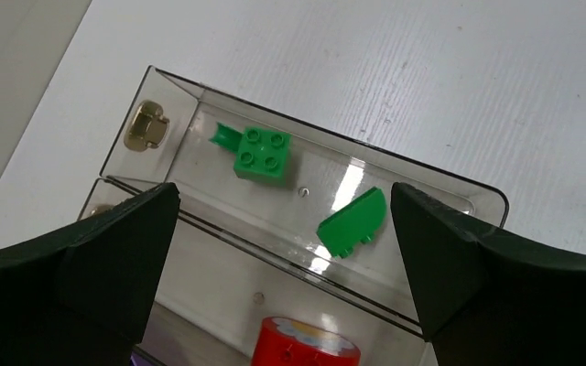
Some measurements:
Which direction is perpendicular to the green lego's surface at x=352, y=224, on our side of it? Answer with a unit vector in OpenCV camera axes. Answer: x=-0.16, y=-0.02, z=-0.99
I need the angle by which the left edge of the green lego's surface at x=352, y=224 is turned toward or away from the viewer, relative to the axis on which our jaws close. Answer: Away by 8 deg
